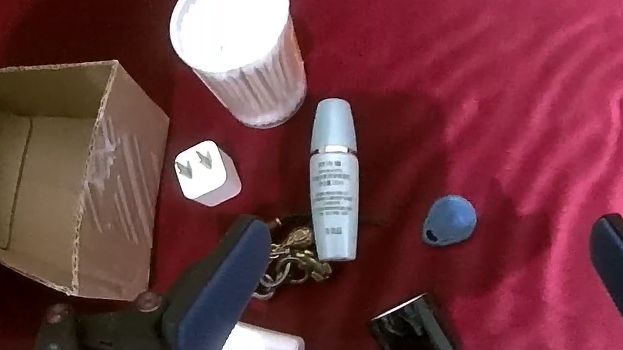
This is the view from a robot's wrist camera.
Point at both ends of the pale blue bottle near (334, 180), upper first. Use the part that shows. (333, 98) and (337, 261)
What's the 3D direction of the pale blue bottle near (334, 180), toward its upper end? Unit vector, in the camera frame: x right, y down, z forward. x=0.01, y=-0.96, z=0.28
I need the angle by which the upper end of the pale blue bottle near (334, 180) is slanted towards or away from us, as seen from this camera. away by 16°
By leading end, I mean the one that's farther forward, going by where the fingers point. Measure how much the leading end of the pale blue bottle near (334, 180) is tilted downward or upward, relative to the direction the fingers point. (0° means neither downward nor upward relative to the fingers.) up by 49°
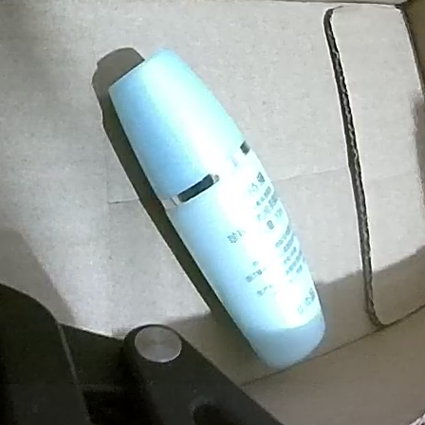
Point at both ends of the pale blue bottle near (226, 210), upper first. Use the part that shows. (139, 64) and (299, 361)
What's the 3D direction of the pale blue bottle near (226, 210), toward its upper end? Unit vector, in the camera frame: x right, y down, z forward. x=-0.50, y=-0.84, z=-0.22
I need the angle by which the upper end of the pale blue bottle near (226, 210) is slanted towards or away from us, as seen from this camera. towards by 14°
